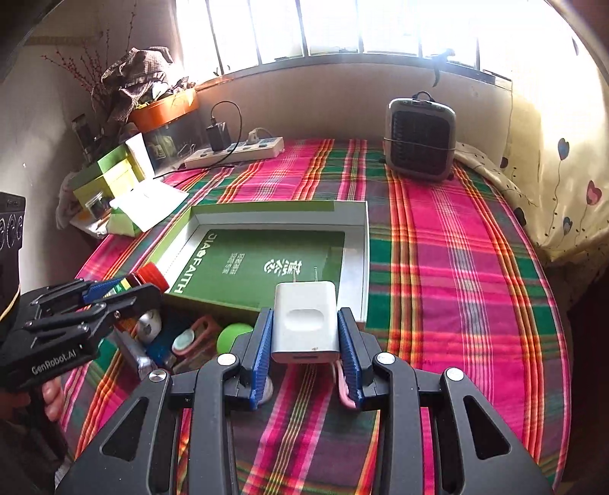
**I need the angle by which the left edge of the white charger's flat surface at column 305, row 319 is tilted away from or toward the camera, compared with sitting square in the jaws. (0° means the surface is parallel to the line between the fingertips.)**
away by 5 degrees

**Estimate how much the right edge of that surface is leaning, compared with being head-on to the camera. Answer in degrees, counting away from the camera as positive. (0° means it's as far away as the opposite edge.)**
-5

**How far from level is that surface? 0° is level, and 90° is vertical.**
3 degrees

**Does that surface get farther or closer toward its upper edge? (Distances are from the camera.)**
farther

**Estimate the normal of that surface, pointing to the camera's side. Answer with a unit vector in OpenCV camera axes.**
(-0.08, -0.69, -0.72)

